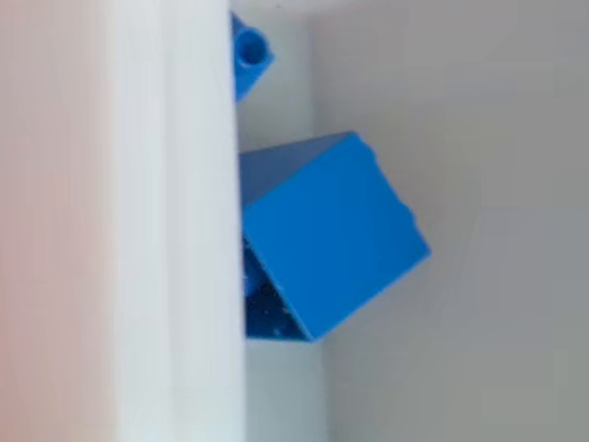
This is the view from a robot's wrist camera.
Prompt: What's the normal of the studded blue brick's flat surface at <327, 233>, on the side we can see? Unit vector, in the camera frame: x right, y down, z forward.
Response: x=0.72, y=-0.11, z=-0.68

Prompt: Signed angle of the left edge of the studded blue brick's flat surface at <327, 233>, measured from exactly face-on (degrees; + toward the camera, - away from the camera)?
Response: 48

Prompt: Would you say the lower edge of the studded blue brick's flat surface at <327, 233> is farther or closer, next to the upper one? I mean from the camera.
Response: closer

